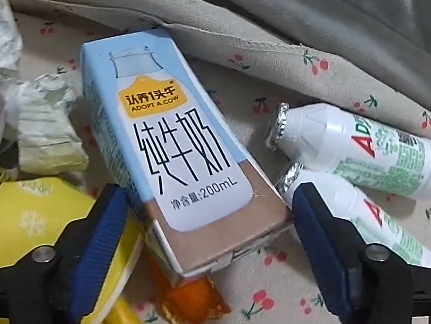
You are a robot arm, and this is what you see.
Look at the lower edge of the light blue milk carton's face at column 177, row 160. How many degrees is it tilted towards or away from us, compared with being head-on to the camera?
29 deg towards us
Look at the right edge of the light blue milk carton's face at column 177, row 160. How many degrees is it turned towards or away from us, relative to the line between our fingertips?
7 deg away from us
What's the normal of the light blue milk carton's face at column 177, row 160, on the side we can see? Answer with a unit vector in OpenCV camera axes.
[0.14, -0.48, -0.87]
